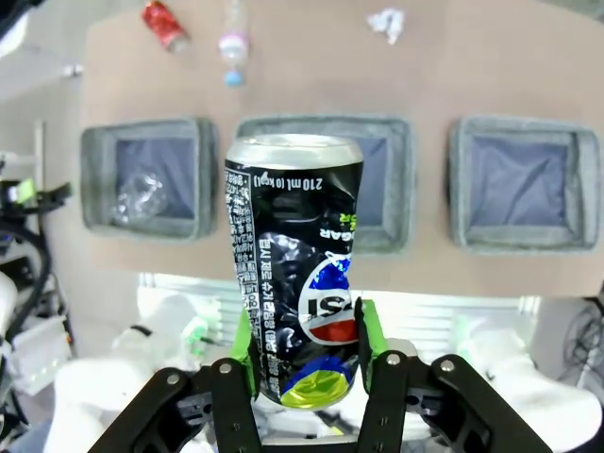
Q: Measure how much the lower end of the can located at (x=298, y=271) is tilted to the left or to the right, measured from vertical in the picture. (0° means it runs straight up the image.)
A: to the right by 4 deg
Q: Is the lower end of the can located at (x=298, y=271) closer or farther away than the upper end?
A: farther away
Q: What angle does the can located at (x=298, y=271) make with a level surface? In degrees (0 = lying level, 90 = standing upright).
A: 8 deg
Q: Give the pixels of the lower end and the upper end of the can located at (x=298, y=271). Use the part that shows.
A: (x=308, y=409) and (x=289, y=133)
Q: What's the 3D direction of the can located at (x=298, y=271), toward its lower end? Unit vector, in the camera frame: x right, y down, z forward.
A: (0.06, 0.95, 0.30)
